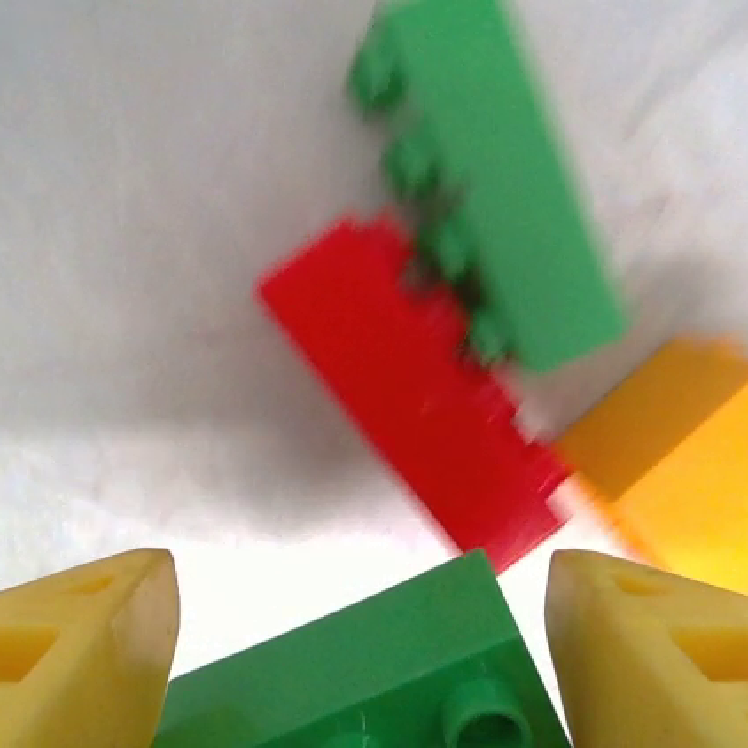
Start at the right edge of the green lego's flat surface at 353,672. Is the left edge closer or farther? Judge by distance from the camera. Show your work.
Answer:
Normal (right, down, forward): [-0.38, -0.89, -0.26]
Result: farther
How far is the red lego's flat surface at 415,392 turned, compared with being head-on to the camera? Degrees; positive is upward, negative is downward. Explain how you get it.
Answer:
Normal (right, down, forward): [0.12, 0.19, -0.97]
Result: -13
